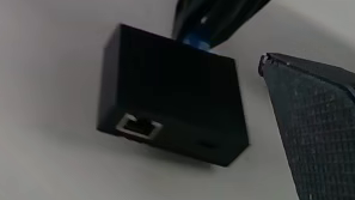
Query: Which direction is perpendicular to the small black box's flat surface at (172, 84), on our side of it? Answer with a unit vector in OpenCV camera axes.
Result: (0.39, -0.51, -0.77)
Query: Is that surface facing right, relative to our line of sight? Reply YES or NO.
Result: YES
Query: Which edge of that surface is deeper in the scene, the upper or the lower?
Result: upper
